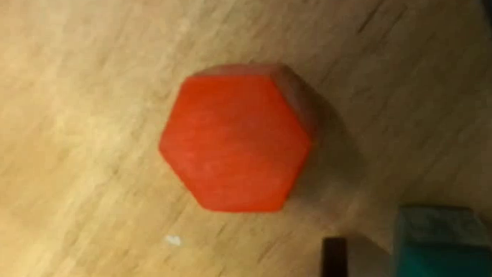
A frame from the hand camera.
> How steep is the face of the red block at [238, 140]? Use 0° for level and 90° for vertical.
4 degrees
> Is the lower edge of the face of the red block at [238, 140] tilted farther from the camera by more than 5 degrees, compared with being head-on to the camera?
yep
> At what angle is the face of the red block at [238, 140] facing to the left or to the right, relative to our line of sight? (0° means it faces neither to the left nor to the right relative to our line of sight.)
12 degrees left
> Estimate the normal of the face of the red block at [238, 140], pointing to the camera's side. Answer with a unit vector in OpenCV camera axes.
[-0.19, 0.25, -0.95]
